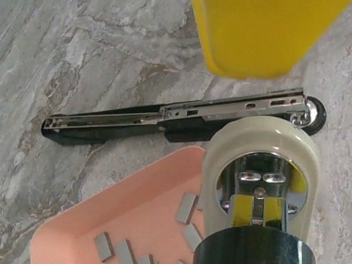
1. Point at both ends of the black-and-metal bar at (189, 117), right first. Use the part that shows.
(324, 100) and (41, 135)
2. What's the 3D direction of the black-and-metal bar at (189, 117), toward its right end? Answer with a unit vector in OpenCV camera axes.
x=0.88, y=-0.11, z=-0.46
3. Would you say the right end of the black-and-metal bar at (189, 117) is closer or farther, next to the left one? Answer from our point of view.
Closer.
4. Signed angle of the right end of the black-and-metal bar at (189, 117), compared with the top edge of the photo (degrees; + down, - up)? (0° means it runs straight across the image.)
-7
